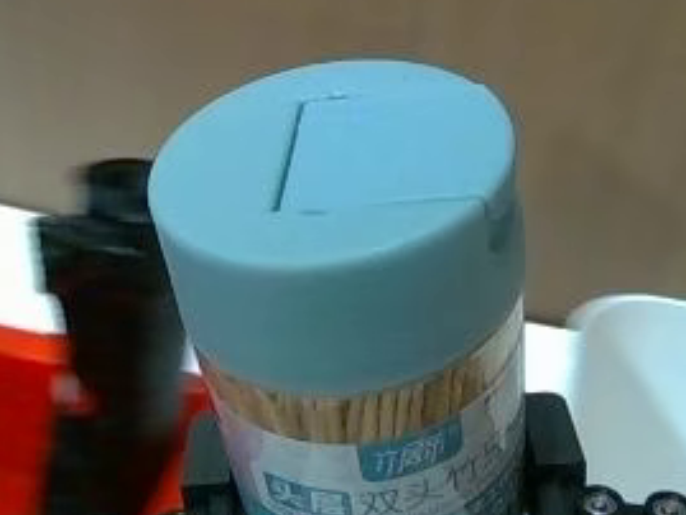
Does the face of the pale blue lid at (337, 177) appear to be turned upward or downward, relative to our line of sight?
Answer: Up.
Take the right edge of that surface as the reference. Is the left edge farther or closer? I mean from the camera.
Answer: Farther.
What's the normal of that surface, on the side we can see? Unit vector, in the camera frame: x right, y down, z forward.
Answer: (-0.11, -0.76, -0.64)
